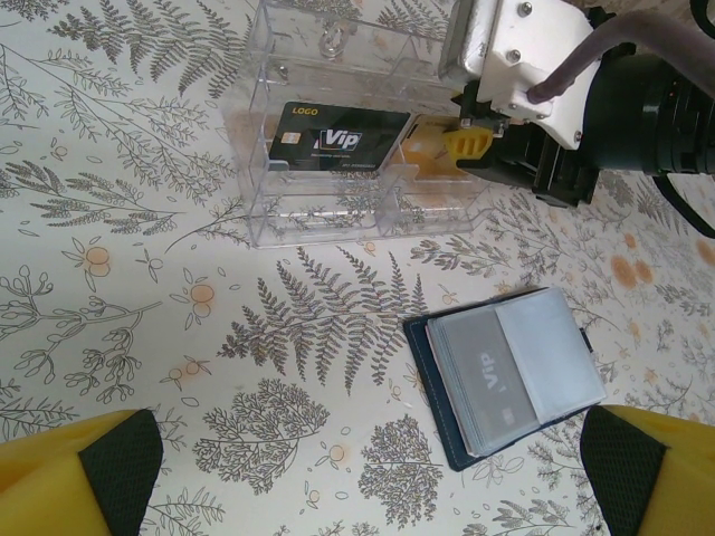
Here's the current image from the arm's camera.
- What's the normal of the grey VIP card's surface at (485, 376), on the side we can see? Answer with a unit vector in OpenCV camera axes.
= [0.44, -0.38, -0.82]
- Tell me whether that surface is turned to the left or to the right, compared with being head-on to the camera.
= Right.
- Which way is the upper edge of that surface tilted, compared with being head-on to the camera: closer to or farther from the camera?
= Farther.
